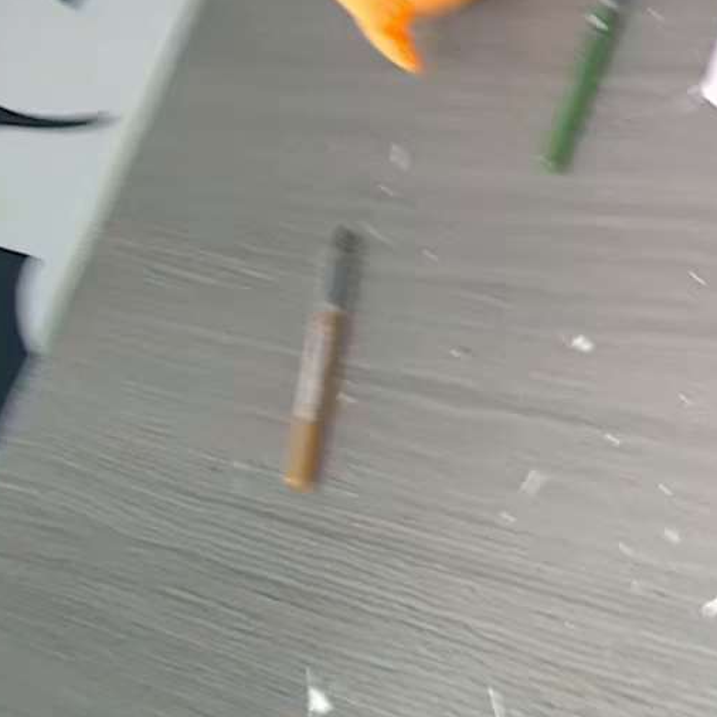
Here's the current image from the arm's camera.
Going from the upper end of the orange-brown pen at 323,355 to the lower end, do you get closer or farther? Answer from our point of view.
Closer.
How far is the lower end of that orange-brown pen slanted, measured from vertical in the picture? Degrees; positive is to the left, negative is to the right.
12
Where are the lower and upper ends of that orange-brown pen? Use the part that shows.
295,488 and 350,228
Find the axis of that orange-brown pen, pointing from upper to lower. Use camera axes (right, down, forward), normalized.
(-0.14, 0.94, -0.30)
